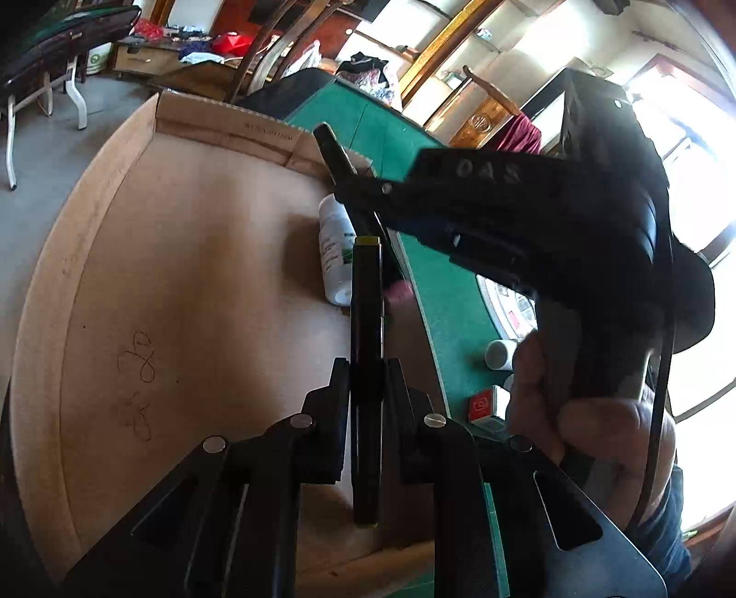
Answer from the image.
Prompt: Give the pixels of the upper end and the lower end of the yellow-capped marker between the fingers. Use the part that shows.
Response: [366, 235] and [366, 526]

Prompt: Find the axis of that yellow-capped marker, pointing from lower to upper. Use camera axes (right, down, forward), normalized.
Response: [0.00, -0.96, 0.29]

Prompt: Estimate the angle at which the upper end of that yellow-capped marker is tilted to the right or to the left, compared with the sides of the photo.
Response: 0 deg

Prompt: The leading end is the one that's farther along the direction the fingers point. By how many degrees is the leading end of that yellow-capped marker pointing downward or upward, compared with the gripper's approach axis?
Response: 58 deg upward

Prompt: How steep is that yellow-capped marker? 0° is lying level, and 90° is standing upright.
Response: 14 deg

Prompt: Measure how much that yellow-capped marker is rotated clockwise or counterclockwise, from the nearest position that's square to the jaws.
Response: 0 deg

